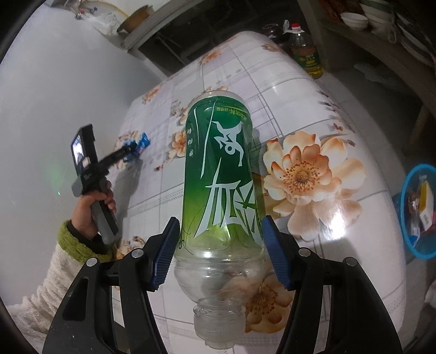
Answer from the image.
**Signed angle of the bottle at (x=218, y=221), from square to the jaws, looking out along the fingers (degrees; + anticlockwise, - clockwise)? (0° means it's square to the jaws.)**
1

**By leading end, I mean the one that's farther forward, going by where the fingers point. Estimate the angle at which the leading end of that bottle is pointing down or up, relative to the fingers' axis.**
Up by 55°

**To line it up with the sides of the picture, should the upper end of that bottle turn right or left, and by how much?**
0°

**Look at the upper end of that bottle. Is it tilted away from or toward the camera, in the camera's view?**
Away

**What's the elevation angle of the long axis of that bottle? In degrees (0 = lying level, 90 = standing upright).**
6°

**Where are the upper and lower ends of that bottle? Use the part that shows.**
(x=218, y=91) and (x=220, y=349)

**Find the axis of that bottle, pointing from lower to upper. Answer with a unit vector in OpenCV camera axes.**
x=0.00, y=-0.93, z=0.36

